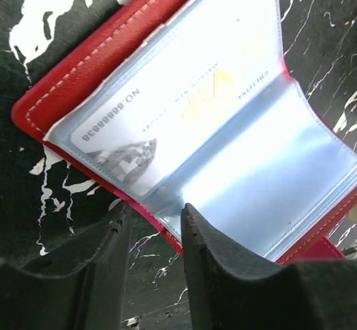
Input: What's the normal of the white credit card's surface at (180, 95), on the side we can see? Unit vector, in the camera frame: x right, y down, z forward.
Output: [0.54, 0.49, -0.68]
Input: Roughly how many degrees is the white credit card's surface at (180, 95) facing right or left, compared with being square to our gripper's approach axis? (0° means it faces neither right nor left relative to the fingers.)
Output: 31 degrees right.
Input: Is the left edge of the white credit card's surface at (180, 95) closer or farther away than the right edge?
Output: Closer.
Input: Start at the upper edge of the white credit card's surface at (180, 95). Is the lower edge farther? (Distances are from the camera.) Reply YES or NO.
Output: YES
